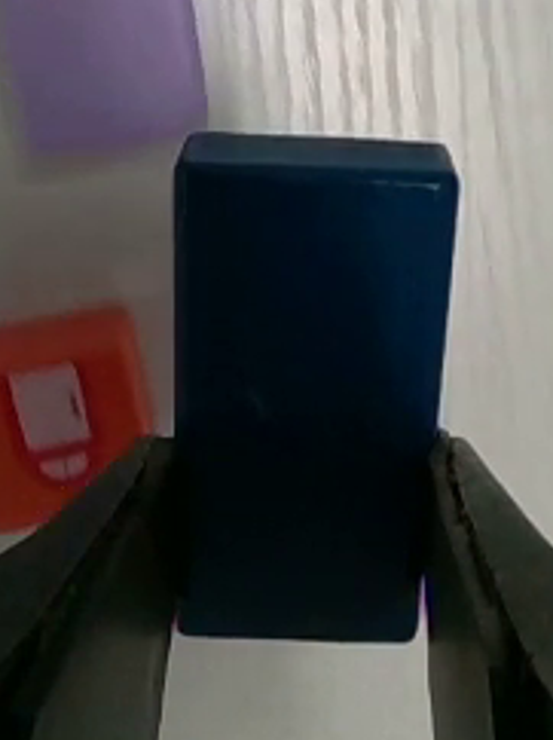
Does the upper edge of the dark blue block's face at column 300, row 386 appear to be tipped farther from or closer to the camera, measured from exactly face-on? Closer to the camera
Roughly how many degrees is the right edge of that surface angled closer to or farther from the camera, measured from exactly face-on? 3° closer to the camera
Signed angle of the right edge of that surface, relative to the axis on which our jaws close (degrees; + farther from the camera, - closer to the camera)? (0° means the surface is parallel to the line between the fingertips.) 0
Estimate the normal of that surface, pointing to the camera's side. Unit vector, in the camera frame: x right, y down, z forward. [-0.07, 0.42, -0.91]
